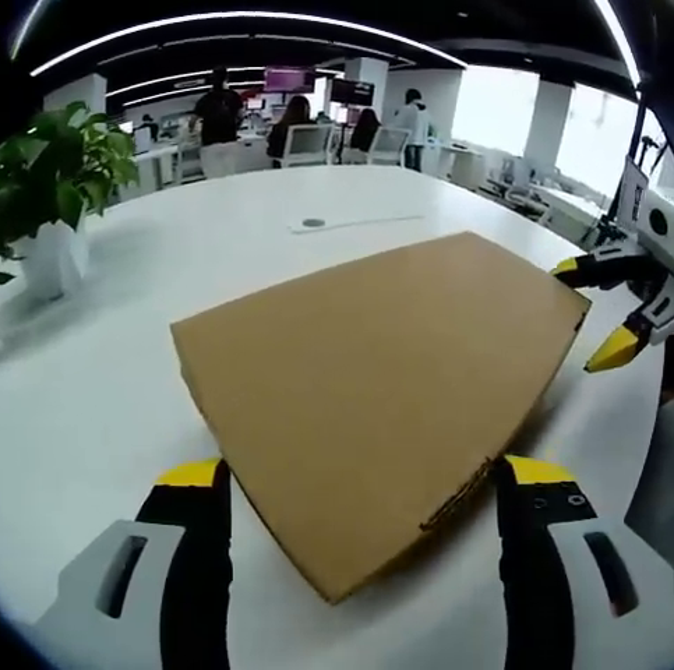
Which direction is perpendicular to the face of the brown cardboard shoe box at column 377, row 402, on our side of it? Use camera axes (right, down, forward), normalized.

(0.05, -0.74, -0.67)

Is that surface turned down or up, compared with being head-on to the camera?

Up

